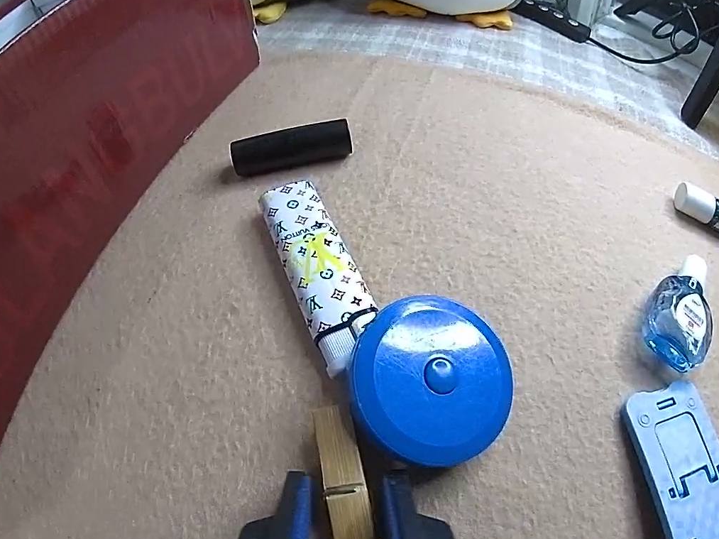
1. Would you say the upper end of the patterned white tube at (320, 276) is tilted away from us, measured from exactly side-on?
Yes.
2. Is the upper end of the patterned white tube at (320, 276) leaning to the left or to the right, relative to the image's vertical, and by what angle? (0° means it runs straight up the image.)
Left by 20 deg.
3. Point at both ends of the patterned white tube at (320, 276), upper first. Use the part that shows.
(286, 182) and (354, 369)
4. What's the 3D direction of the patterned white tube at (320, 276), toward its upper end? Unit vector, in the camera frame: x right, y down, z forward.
x=-0.33, y=-0.79, z=0.53
